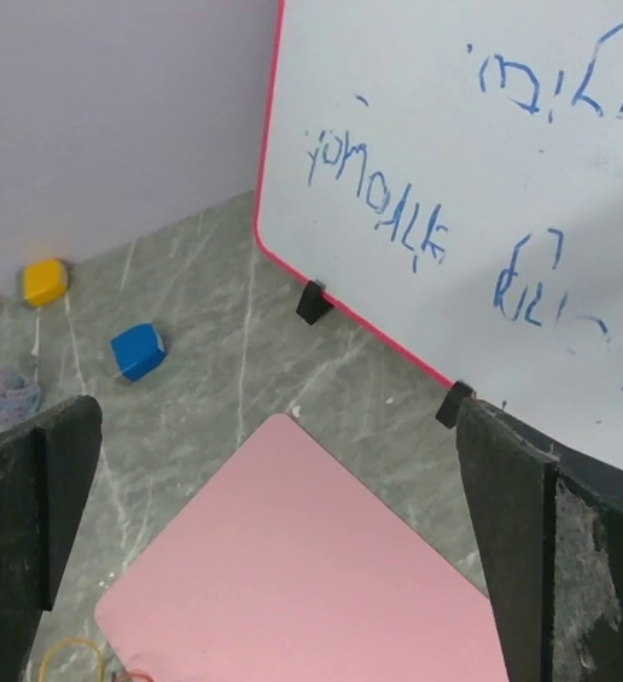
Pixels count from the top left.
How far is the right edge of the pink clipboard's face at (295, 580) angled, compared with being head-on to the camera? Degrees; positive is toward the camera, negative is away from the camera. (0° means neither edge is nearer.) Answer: 20
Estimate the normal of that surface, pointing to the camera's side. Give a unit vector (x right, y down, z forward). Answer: (-0.32, -0.44, -0.84)
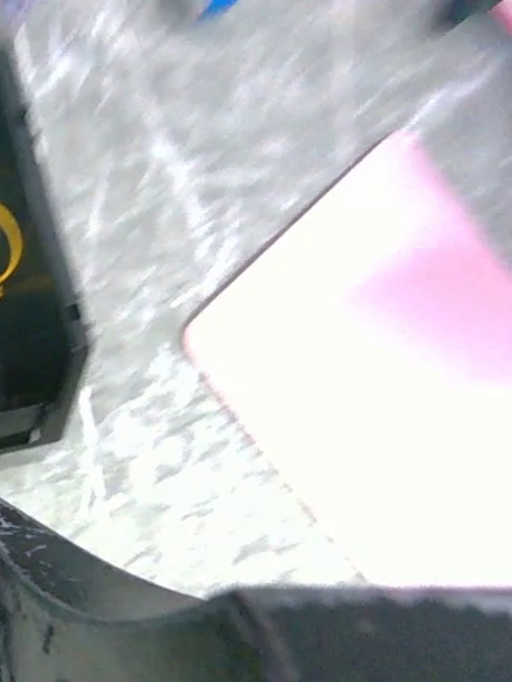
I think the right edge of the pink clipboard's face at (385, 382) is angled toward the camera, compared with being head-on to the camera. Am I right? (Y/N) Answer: N
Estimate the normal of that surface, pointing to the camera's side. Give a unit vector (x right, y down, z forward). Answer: (0.66, -0.16, -0.73)
